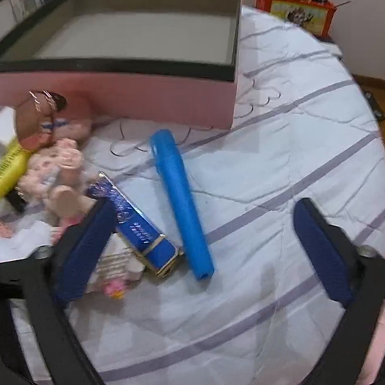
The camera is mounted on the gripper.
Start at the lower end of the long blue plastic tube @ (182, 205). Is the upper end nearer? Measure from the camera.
no
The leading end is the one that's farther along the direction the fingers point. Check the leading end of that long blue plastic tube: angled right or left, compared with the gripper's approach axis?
left
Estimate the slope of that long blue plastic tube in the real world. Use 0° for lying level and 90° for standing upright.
2 degrees
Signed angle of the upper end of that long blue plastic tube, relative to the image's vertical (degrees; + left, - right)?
18
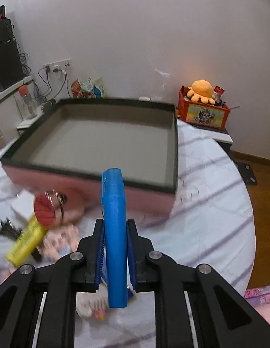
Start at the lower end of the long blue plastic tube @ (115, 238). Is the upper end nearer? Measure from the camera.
no
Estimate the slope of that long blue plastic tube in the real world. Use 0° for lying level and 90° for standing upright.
11 degrees
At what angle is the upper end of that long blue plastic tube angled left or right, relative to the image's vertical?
2 degrees left
